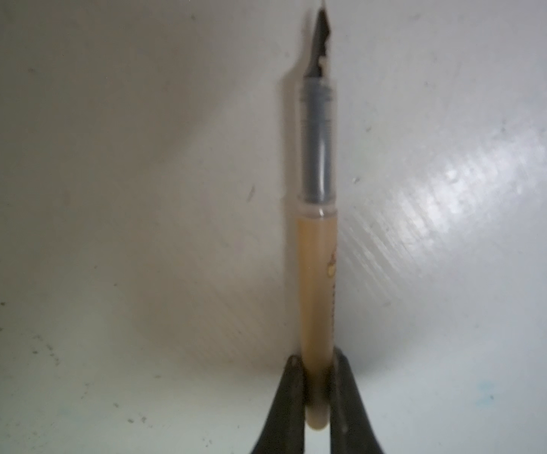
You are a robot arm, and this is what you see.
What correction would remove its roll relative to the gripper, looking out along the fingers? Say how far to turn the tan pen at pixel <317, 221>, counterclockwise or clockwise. 0°
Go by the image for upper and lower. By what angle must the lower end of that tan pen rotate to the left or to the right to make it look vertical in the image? 0°
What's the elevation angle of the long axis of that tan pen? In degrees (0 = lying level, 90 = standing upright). 4°
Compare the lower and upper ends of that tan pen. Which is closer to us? upper
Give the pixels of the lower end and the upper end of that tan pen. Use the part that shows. <318, 429> and <316, 8>
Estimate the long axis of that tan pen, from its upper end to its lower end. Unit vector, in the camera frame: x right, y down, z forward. (0.05, 0.96, 0.28)
